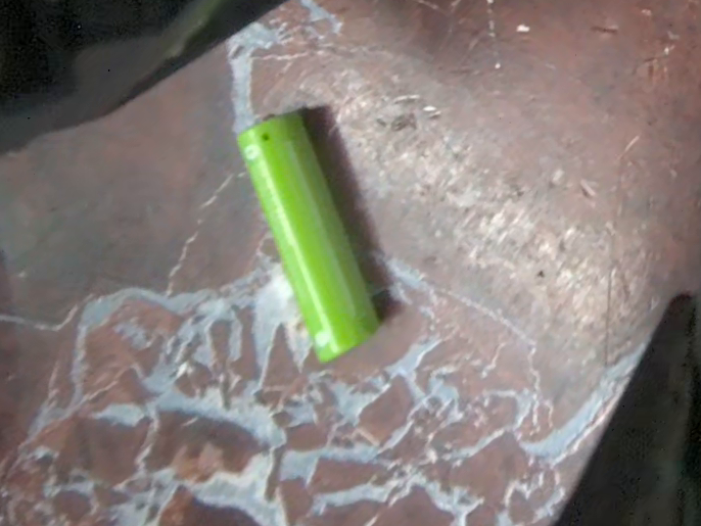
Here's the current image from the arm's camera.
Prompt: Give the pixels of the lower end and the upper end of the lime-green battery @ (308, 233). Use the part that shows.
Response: (352, 347) and (265, 120)

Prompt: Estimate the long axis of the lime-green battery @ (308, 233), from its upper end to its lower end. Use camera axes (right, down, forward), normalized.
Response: (0.42, 0.91, 0.04)

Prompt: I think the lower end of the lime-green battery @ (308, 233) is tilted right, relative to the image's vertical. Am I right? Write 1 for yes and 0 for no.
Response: 1

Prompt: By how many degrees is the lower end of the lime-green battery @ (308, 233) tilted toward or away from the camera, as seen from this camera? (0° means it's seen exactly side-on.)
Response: 0 deg

